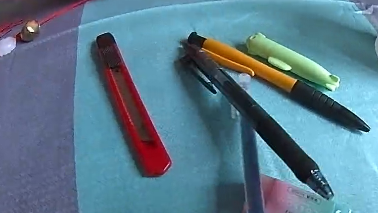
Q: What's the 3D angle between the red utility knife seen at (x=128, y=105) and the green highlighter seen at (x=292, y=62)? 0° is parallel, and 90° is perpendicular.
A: 30 degrees.
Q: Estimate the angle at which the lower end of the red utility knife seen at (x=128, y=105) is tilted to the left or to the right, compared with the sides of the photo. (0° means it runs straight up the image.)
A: Right by 23 degrees.
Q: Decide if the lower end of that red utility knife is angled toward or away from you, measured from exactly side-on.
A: Toward.
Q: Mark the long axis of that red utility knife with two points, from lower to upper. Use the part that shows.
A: (x=160, y=176) and (x=101, y=34)
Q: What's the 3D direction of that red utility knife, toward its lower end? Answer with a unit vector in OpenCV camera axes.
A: x=0.41, y=0.71, z=-0.57
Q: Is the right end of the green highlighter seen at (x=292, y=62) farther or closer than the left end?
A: Closer.
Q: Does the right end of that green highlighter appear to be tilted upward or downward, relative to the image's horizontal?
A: Down.
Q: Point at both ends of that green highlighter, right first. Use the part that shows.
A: (x=338, y=86) and (x=245, y=40)
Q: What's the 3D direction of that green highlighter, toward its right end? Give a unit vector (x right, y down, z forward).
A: x=0.81, y=0.43, z=-0.39
